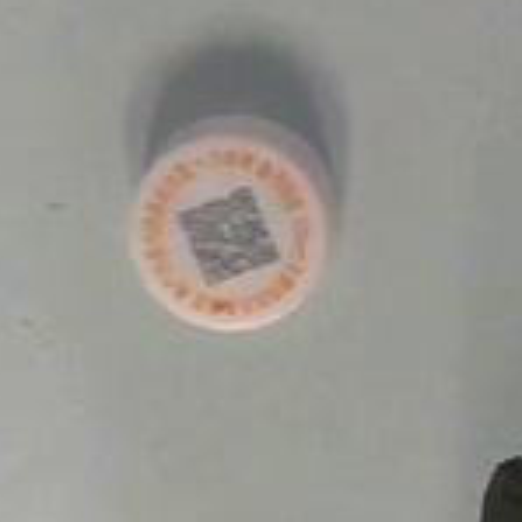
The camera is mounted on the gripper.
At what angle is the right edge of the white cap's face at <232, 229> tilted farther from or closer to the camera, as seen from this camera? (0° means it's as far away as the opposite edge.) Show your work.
Normal (right, down, forward): [-0.10, 0.24, -0.96]
Result: Closer by 7°.

